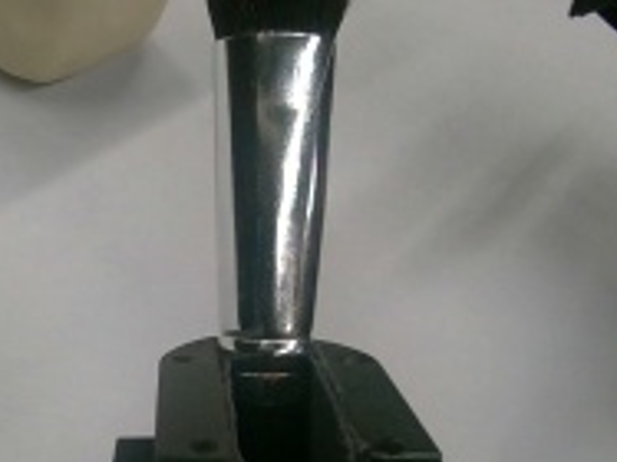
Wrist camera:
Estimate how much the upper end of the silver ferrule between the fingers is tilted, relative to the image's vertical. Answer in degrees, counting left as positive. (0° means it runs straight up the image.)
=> -2
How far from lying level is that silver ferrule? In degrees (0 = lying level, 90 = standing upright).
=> 40 degrees
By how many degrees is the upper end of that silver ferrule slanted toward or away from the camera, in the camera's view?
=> toward the camera by 2 degrees
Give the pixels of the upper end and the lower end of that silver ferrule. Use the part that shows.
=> (277, 35) and (266, 352)
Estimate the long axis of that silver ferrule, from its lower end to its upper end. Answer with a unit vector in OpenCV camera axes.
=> (0.03, -1.00, -0.08)
